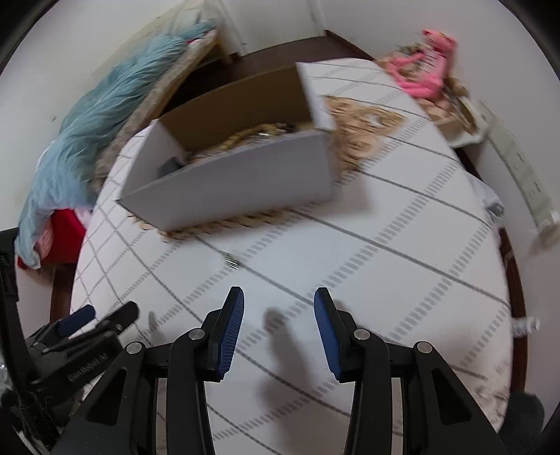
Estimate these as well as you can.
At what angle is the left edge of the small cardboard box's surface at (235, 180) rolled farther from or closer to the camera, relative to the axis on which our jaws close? 2 degrees closer
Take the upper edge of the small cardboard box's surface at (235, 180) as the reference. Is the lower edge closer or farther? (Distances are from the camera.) farther
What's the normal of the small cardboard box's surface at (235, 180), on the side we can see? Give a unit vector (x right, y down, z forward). x=0.04, y=0.89, z=-0.45
